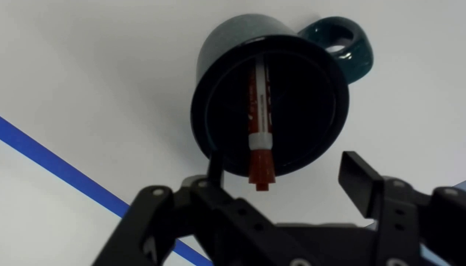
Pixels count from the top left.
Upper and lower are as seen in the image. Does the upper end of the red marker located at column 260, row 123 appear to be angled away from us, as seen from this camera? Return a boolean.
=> True
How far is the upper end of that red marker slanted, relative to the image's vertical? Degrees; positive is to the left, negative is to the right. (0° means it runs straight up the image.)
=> 2
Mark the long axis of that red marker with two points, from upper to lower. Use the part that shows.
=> column 258, row 55 and column 262, row 190
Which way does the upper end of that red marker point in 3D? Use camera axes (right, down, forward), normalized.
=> (-0.01, -0.98, 0.19)
